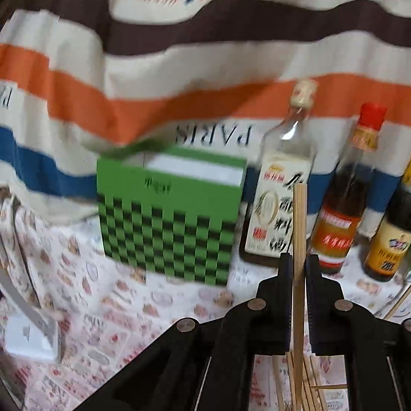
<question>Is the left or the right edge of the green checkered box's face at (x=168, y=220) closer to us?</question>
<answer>The right edge</answer>
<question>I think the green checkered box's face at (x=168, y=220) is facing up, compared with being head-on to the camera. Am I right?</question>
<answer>No</answer>
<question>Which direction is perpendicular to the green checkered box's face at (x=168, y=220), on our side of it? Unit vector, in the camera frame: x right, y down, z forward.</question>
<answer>(-0.20, 0.40, -0.90)</answer>
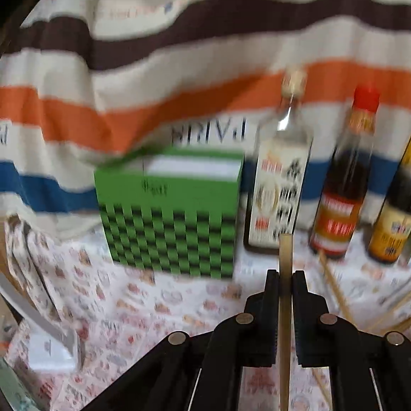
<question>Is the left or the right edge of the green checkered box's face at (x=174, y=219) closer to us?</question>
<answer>The right edge</answer>
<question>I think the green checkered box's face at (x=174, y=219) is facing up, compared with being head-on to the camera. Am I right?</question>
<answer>No</answer>
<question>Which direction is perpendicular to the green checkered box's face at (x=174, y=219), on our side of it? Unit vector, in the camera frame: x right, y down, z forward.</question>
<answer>(-0.19, 0.43, -0.88)</answer>
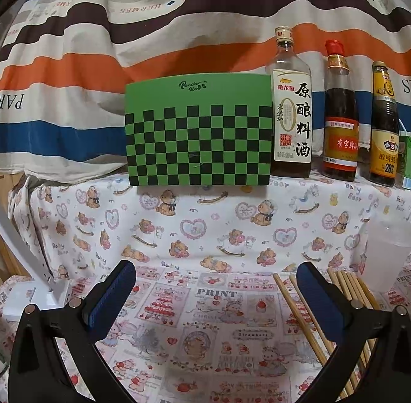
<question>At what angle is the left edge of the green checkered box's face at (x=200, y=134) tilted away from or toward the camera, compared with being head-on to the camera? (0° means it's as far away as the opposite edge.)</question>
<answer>7 degrees away from the camera</answer>
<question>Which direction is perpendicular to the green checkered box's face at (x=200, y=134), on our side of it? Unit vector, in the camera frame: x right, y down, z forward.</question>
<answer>(-0.10, 0.35, -0.93)</answer>
